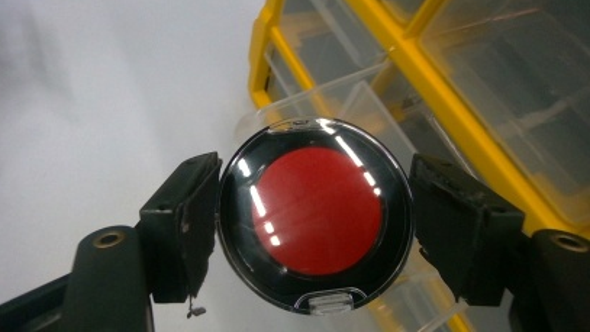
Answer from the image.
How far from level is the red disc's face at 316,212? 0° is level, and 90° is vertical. 12 degrees.
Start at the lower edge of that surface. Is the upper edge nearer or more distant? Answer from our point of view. More distant.
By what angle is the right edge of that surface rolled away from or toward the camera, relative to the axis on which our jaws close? 0 degrees.
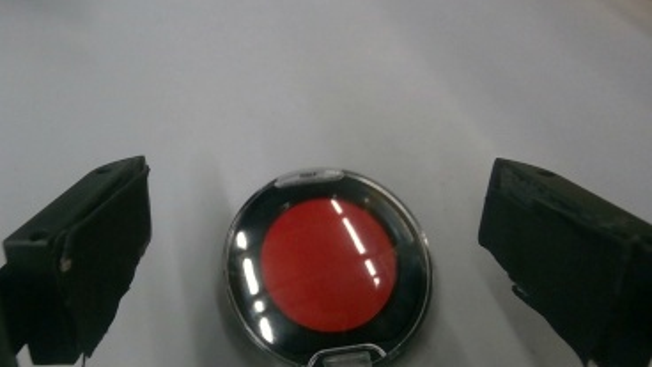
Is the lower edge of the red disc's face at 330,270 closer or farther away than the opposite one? Closer.
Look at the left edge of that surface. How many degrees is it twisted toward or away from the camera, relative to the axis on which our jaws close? 5 degrees away.
